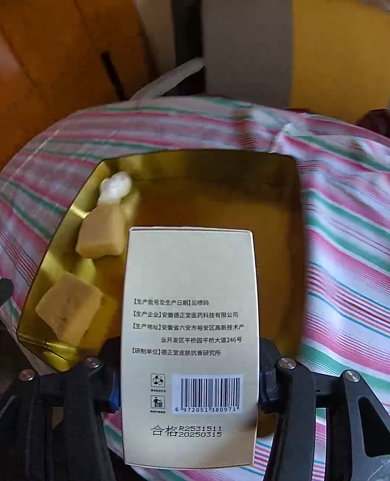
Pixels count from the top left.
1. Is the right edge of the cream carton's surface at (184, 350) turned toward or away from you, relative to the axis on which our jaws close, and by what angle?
0°
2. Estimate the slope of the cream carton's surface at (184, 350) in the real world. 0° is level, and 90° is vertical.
14°
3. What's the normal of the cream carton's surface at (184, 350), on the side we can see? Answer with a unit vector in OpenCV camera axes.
(0.03, -0.44, -0.90)
